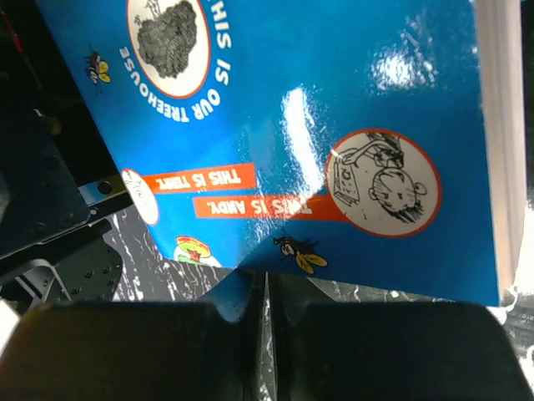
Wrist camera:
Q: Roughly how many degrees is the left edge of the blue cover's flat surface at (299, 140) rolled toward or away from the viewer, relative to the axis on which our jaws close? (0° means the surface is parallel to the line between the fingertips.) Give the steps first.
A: Normal (right, down, forward): x=-0.52, y=0.46, z=-0.72
Line between the fingertips: x=1.00, y=-0.01, z=-0.01
Result: 31° away from the viewer
